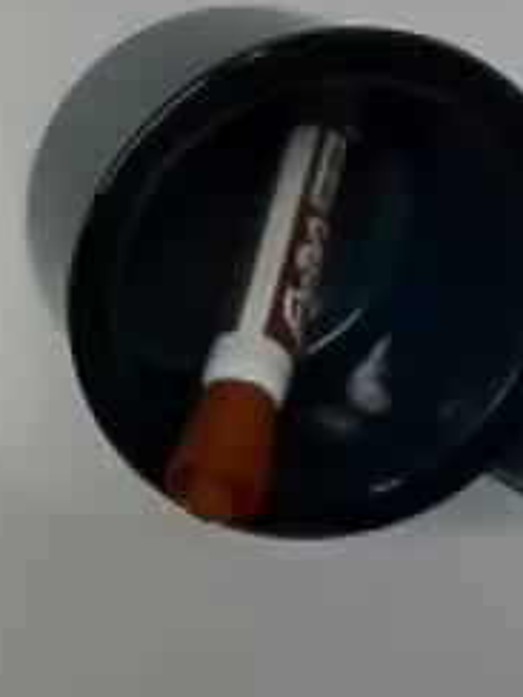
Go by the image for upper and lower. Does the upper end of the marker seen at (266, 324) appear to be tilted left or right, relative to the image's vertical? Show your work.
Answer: Ends: upper (329, 124); lower (204, 519)
Result: right
